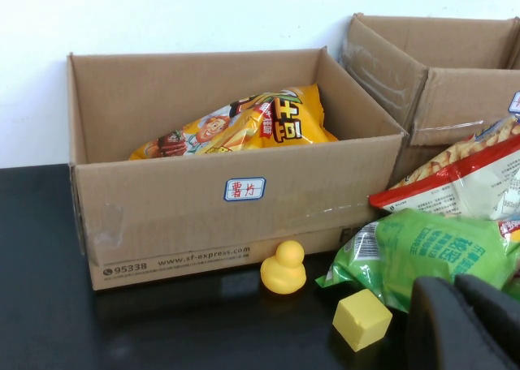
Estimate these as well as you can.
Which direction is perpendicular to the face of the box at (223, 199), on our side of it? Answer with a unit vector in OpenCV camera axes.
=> (0.33, 0.62, -0.72)
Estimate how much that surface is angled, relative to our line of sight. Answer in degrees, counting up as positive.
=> -41
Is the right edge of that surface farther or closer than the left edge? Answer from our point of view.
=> Farther
